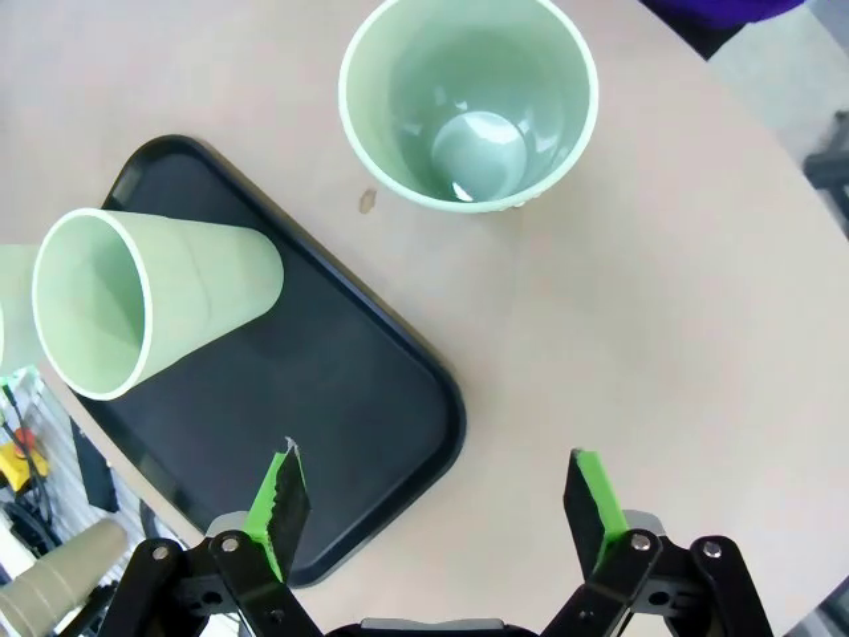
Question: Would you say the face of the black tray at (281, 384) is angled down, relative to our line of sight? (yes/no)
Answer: Yes

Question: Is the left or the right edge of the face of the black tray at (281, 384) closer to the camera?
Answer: The right edge

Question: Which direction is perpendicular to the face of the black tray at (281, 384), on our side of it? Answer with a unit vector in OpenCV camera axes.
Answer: x=-0.15, y=0.16, z=-0.98

